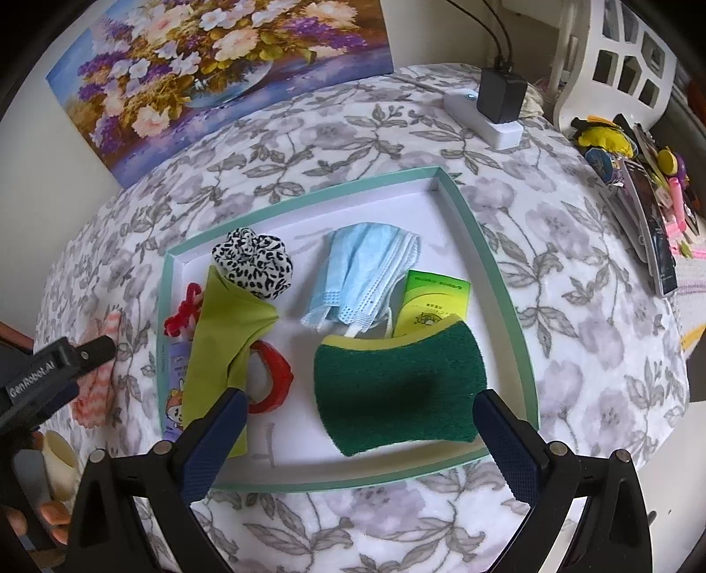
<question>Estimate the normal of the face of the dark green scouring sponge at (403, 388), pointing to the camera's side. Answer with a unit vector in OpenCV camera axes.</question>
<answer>(-0.24, -0.08, -0.97)</answer>
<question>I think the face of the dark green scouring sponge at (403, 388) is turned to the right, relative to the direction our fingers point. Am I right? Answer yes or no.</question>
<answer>no</answer>
